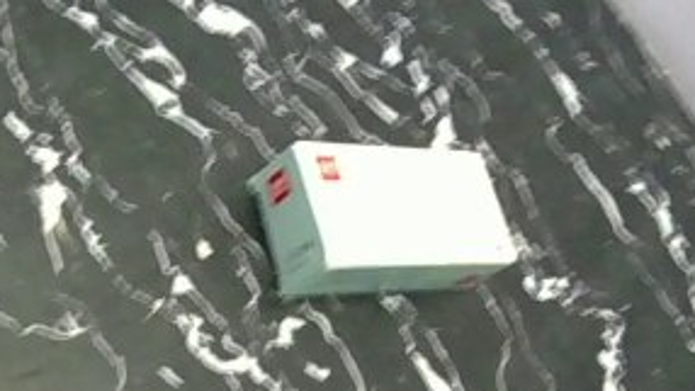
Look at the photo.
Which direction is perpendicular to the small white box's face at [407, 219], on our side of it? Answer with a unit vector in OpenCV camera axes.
(0.61, -0.40, -0.68)
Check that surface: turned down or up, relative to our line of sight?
up
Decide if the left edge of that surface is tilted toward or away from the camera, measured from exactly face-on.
toward
